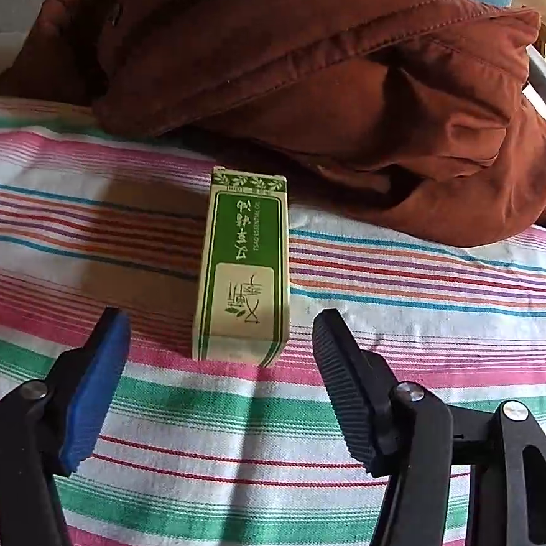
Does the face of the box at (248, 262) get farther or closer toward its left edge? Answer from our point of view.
Closer.
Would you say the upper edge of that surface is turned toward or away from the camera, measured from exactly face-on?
Away from the camera.
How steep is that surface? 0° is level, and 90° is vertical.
1°.
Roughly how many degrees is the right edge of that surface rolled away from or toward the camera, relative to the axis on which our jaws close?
3° away from the camera.
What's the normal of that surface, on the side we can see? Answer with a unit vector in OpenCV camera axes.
x=0.17, y=-0.48, z=-0.86
